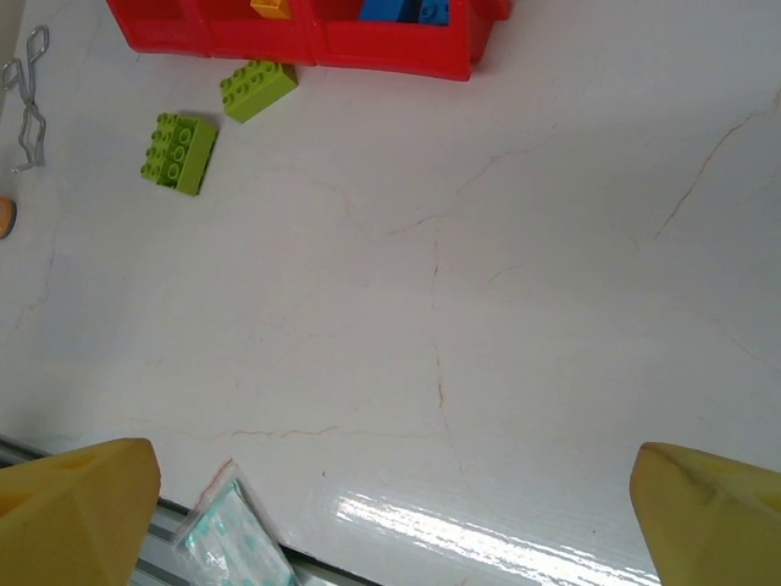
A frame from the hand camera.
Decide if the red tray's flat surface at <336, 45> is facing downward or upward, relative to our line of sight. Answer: Downward.
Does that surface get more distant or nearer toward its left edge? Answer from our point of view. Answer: More distant.
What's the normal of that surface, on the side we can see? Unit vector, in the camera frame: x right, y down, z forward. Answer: [-0.56, 0.61, -0.56]
